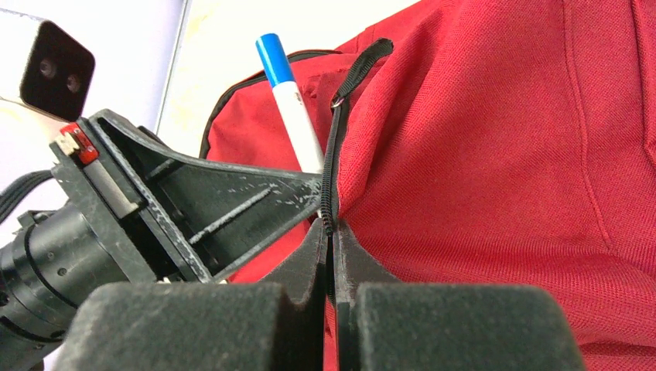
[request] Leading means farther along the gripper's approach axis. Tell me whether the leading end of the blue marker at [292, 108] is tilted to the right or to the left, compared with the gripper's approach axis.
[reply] To the left
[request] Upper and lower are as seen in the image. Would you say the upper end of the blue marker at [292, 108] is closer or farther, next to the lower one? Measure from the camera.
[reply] Farther
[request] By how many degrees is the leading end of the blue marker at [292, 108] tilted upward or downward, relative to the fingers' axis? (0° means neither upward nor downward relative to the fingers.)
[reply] Upward by 32 degrees
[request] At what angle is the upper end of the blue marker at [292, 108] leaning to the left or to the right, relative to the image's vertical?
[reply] To the left by 21 degrees
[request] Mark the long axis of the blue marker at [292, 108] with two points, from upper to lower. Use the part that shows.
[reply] [263, 35] and [318, 173]
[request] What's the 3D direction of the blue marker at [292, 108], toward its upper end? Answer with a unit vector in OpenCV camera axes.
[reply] x=-0.36, y=-0.92, z=0.13
